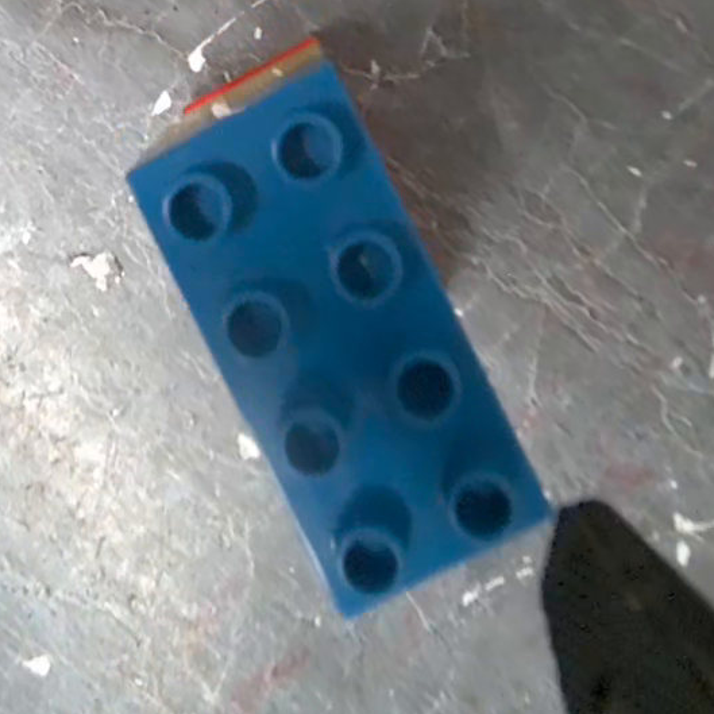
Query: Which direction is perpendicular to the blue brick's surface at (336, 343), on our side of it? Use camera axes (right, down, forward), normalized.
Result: [0.14, 0.32, -0.94]
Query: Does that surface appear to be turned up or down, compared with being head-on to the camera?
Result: down
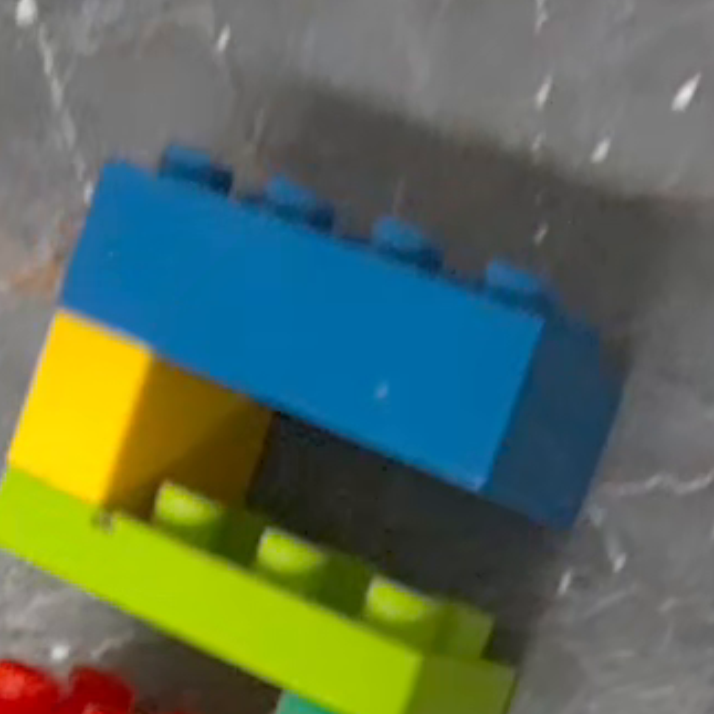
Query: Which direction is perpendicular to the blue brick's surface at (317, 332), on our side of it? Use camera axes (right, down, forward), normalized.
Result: [-0.46, -0.22, -0.86]
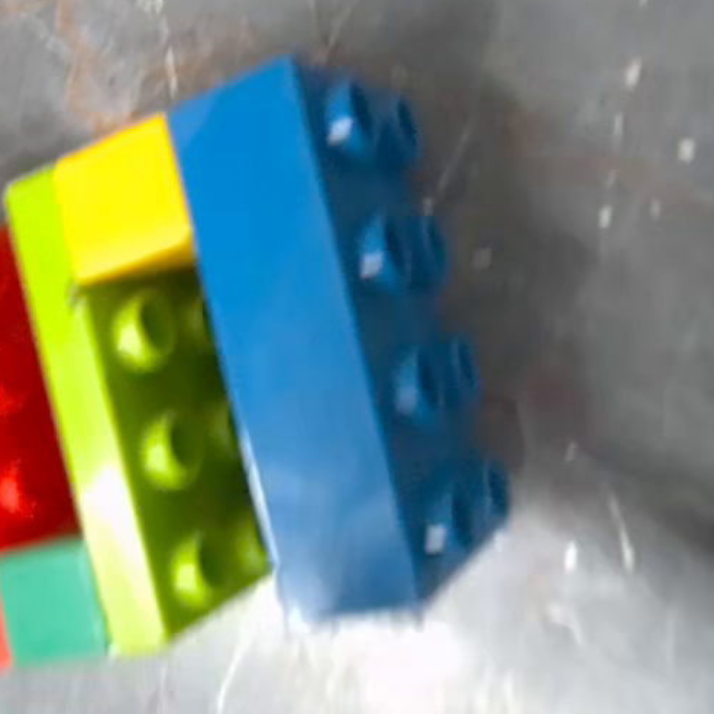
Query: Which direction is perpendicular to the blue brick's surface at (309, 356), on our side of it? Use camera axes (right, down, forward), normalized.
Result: [-0.38, 0.09, -0.92]
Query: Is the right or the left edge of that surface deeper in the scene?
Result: left
